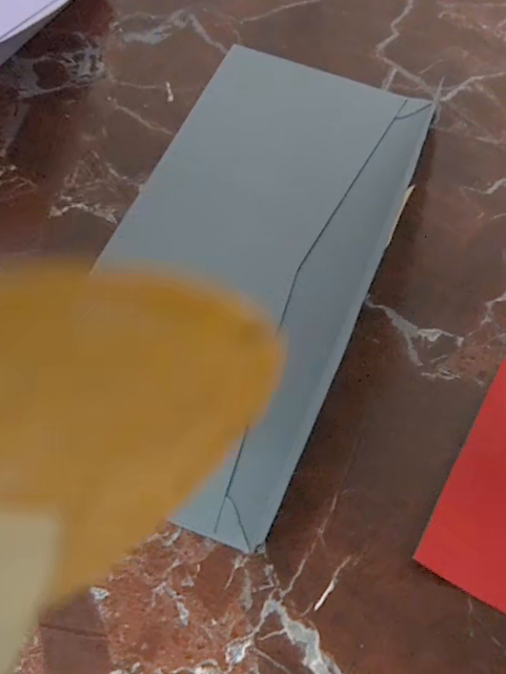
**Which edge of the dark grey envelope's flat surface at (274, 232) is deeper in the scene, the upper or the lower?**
The upper edge.

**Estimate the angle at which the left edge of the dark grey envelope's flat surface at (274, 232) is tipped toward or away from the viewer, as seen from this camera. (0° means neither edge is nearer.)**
Away from the viewer by 8°.

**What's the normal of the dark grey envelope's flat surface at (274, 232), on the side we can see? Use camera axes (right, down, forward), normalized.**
x=-0.15, y=-0.49, z=-0.86

